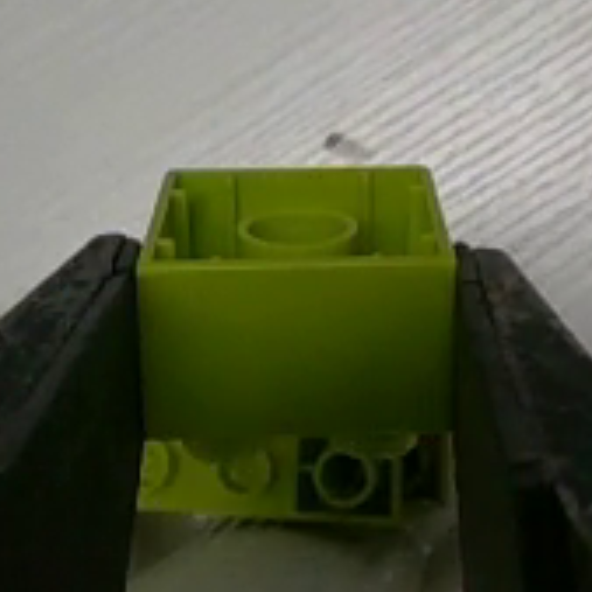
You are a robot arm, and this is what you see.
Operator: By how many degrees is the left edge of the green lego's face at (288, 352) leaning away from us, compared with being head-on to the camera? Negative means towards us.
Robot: 1
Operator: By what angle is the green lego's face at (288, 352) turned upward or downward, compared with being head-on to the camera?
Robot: downward by 23 deg
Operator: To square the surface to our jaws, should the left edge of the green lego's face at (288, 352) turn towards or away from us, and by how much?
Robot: turn it away from us by 2 deg
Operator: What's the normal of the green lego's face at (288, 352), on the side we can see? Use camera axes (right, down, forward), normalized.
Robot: [-0.02, 0.36, -0.93]
